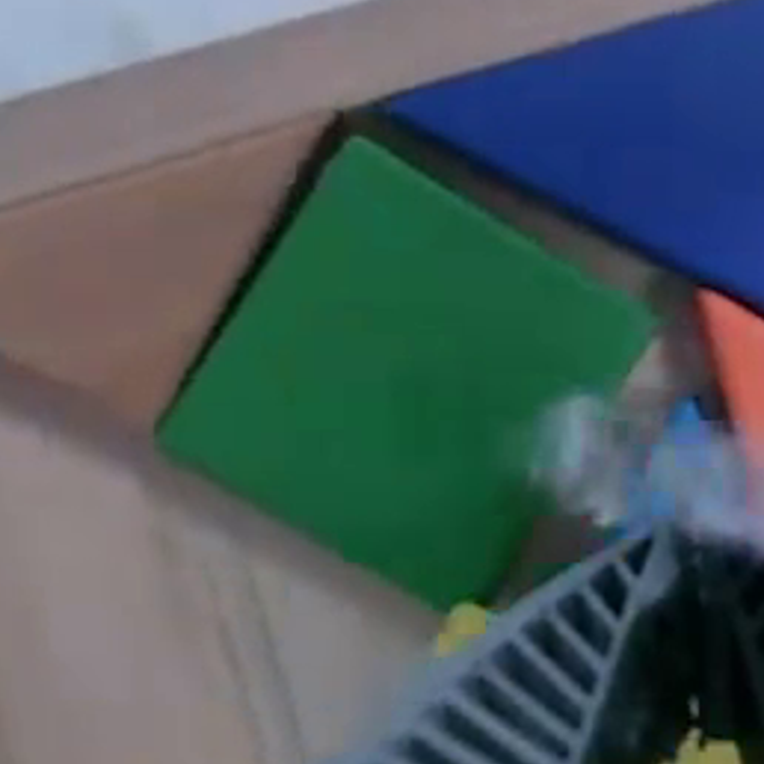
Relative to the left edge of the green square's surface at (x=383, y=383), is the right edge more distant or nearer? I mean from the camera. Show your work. Normal (right, down, forward): (-0.19, 0.09, -0.98)
Result: Nearer.
